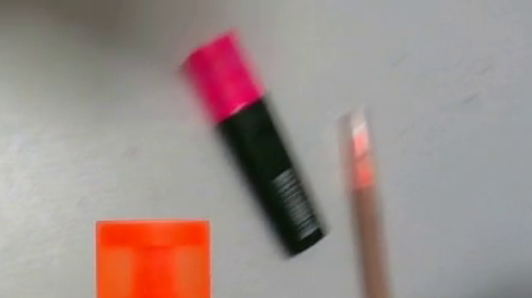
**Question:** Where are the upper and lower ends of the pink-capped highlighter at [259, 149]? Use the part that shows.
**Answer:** [205, 44] and [309, 247]

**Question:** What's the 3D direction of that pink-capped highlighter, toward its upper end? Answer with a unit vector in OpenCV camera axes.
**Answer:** (-0.48, -0.88, -0.06)

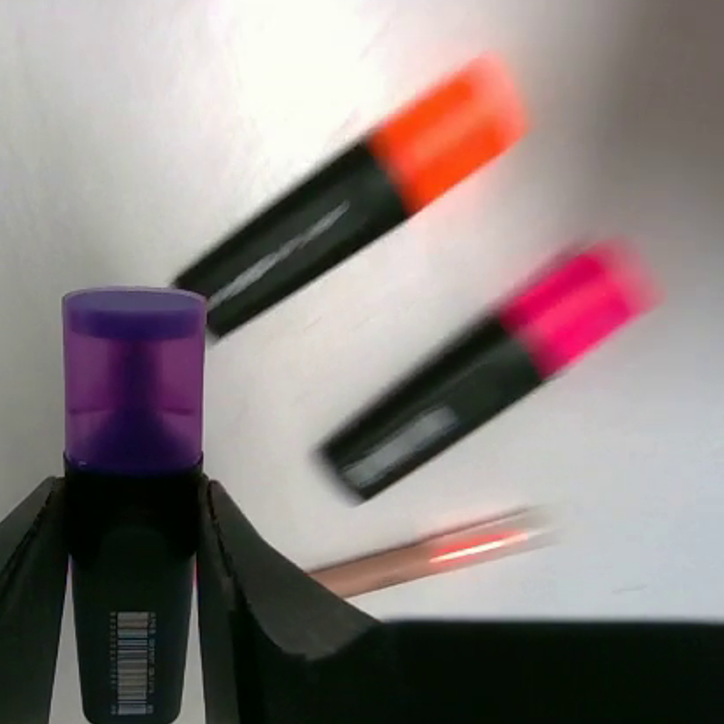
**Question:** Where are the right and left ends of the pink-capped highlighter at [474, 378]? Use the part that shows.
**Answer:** [631, 258] and [340, 481]

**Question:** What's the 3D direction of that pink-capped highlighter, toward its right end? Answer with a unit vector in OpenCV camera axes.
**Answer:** (0.77, -0.64, 0.03)

